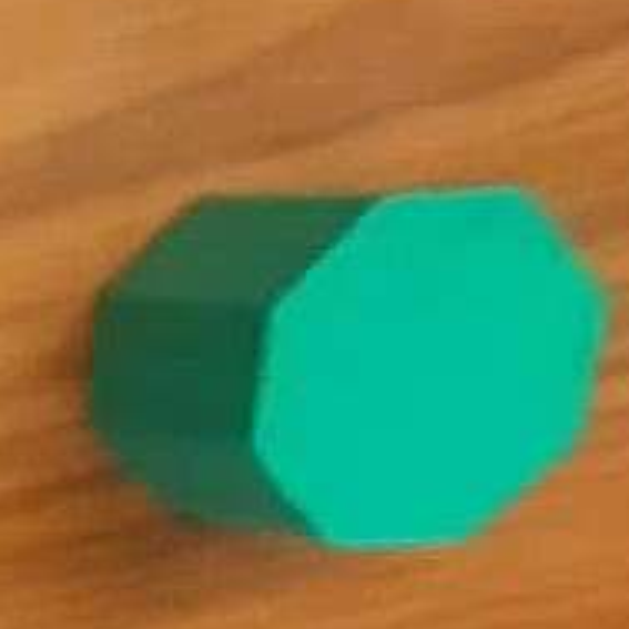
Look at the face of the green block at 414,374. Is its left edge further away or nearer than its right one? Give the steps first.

Normal (right, down, forward): (0.48, 0.10, -0.87)
Result: nearer

